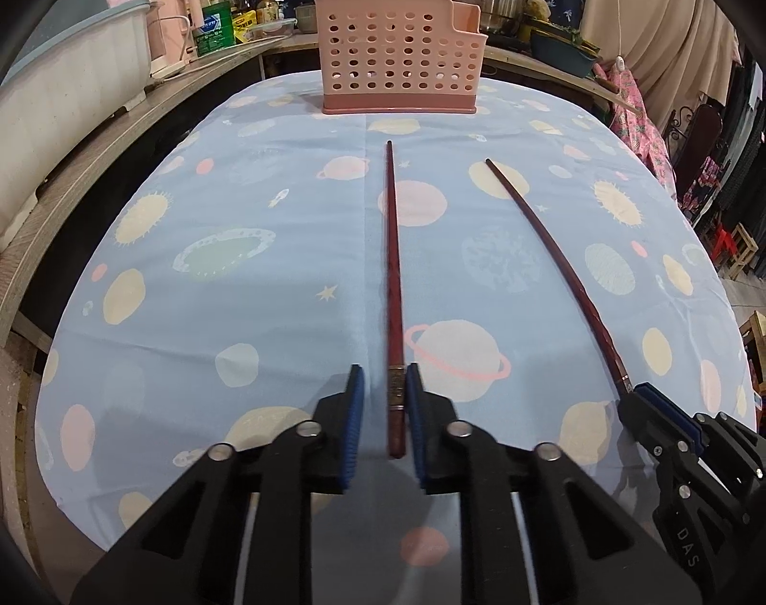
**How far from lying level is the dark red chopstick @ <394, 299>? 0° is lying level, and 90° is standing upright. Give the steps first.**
Ends: upper <389, 141>; lower <397, 458>
Axis, lower to upper (right, down, forward): (0.00, -0.85, 0.52)
Up: (0.01, -0.52, -0.86)
Result: 0 degrees

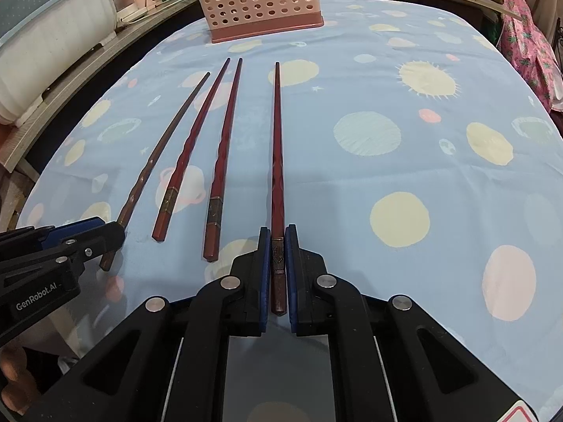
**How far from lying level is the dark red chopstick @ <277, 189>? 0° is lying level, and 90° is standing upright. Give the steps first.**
Ends: upper <277, 62>; lower <278, 315>
Axis, lower to upper (right, down, forward): (-0.01, -0.86, 0.51)
Up: (-0.18, -0.48, -0.86)
Result: 1 degree

